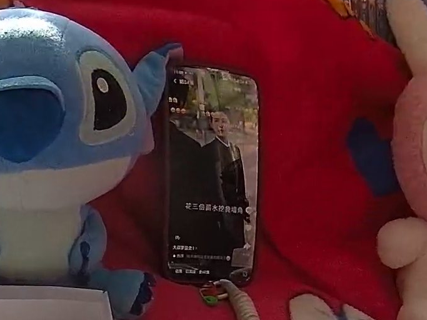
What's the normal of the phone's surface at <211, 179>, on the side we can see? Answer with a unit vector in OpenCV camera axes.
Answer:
(0.37, -0.01, -0.93)
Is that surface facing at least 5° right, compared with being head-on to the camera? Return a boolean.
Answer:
True
